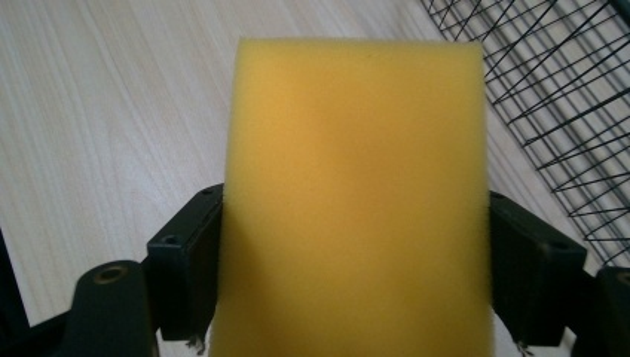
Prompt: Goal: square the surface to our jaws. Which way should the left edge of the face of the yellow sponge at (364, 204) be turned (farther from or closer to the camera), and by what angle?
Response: Turn it 1° closer to the camera

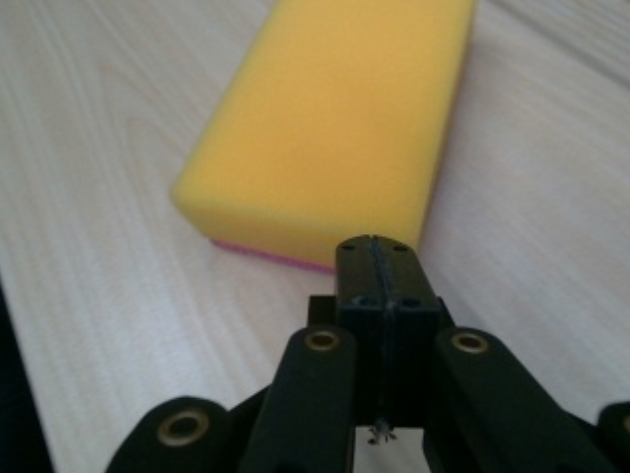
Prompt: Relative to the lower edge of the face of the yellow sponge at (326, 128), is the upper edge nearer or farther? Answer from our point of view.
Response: Farther

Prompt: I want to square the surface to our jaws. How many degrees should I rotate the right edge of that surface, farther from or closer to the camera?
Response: Turn it 5° farther from the camera

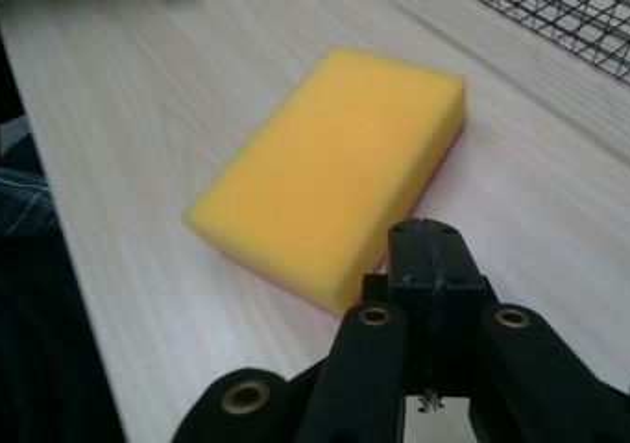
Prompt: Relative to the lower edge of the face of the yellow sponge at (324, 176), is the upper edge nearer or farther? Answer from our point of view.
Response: Farther

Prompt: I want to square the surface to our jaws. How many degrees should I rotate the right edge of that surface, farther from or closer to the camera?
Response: Turn it 8° farther from the camera

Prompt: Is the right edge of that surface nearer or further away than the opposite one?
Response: Nearer

